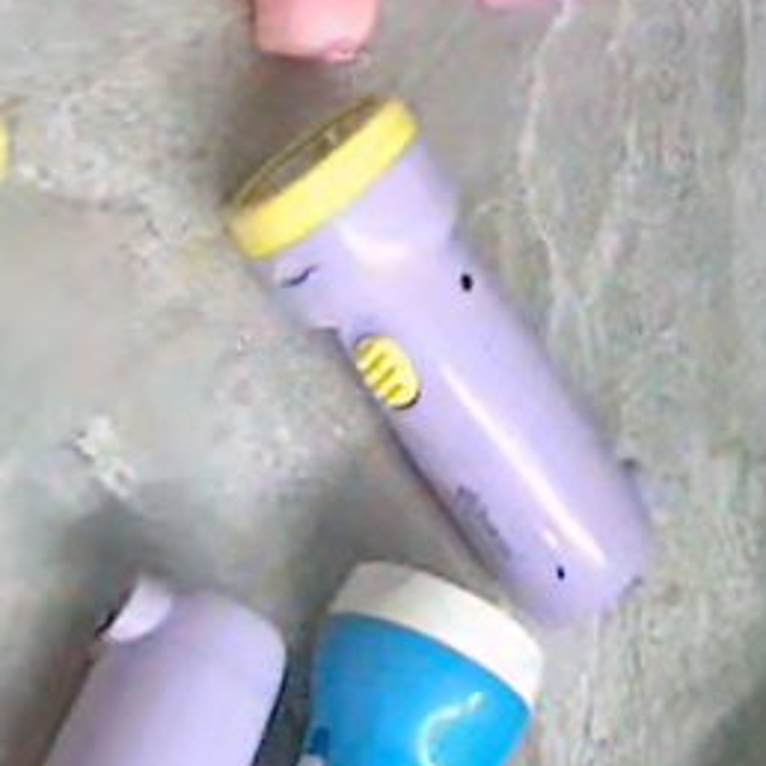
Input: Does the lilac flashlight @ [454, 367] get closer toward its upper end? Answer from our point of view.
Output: yes
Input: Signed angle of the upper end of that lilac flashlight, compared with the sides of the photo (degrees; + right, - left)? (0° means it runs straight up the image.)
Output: -34
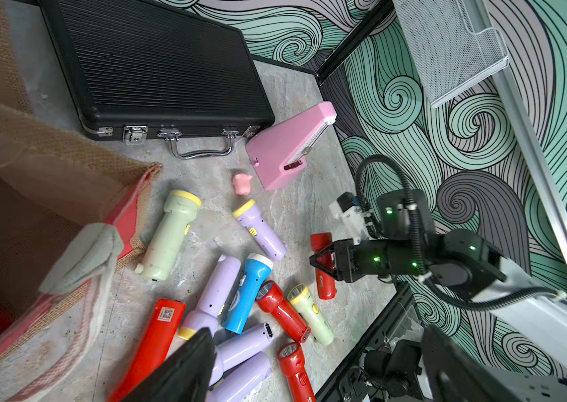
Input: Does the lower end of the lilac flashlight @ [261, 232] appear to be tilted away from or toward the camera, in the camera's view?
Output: away
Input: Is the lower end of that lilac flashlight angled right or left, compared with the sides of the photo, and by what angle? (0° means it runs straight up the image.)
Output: right by 39 degrees
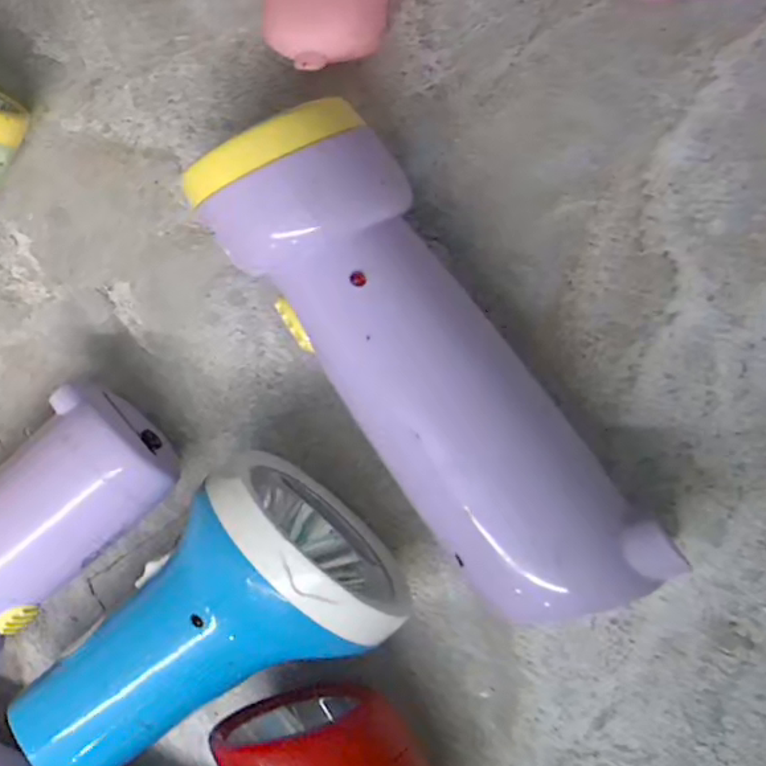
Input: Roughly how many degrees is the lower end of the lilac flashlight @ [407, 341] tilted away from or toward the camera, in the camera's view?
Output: away by 4 degrees
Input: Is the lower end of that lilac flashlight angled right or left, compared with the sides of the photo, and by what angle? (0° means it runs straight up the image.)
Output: right by 34 degrees
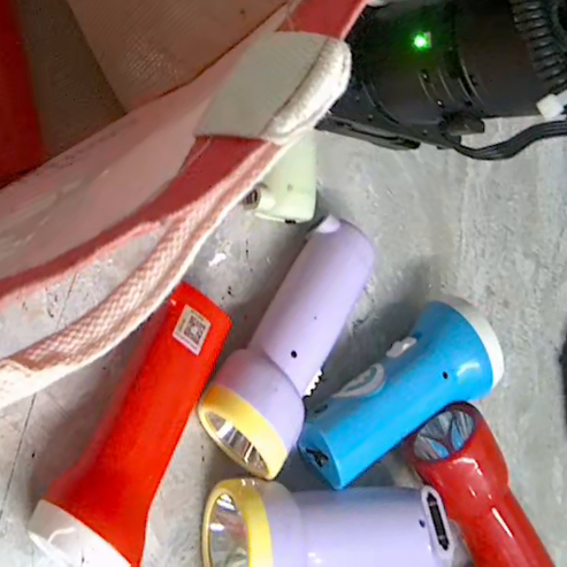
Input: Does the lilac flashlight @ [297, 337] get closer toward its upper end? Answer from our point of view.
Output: no
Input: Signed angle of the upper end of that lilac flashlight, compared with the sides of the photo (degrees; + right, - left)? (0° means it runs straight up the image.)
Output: 29
